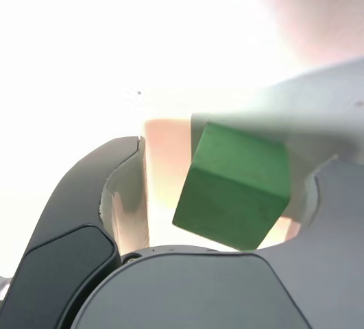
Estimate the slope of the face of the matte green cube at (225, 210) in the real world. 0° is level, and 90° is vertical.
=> 5 deg.
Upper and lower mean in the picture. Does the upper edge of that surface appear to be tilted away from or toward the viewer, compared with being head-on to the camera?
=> Toward.
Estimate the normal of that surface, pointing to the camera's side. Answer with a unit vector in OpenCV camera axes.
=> [-0.21, 0.50, -0.84]
